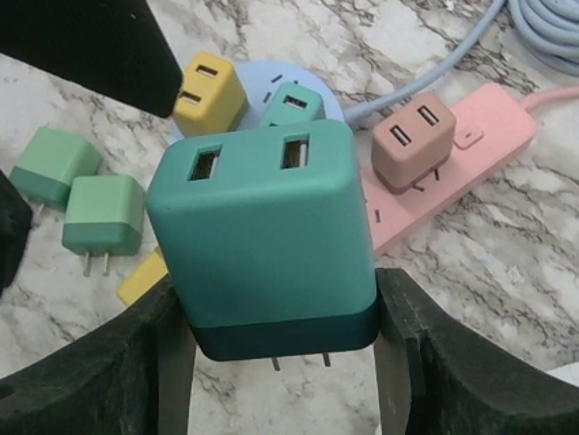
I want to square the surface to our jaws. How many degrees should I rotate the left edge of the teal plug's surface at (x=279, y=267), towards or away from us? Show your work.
Normal (right, down, forward): [-0.03, 0.62, -0.78]
Line between the fingertips: [1.00, -0.01, -0.03]
Result: turn it 1 degree towards us
